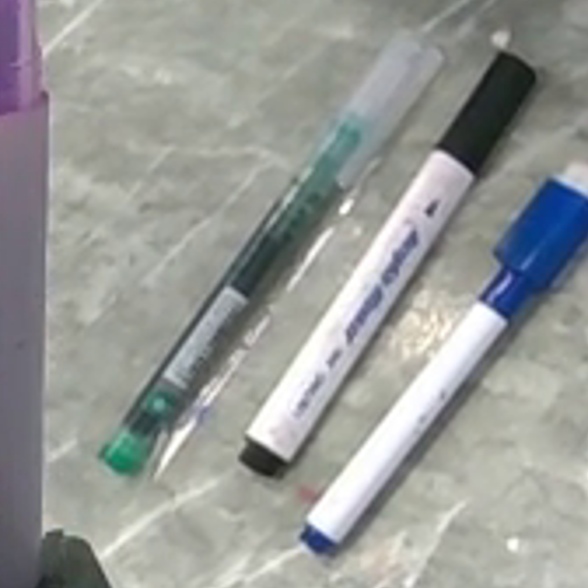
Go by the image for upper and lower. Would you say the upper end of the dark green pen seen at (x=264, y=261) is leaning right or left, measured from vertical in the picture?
Right
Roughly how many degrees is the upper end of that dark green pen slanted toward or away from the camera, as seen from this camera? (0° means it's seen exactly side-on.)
Away by 4°
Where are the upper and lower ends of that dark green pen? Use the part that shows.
(x=423, y=43) and (x=113, y=467)
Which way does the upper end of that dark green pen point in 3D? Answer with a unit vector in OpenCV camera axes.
(0.59, -0.81, 0.06)
